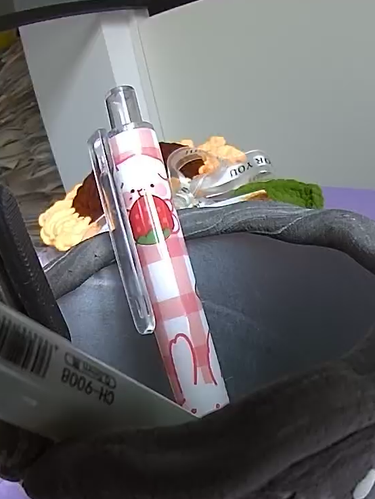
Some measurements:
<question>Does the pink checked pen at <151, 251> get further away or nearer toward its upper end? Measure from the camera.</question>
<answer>Further away.</answer>
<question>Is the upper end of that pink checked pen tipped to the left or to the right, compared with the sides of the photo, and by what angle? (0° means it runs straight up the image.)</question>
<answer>18 degrees left.</answer>
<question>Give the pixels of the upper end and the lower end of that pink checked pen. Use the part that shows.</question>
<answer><104, 90> and <206, 414></answer>
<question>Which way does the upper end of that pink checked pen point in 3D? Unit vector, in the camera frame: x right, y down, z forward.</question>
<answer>[-0.30, -0.94, 0.13]</answer>
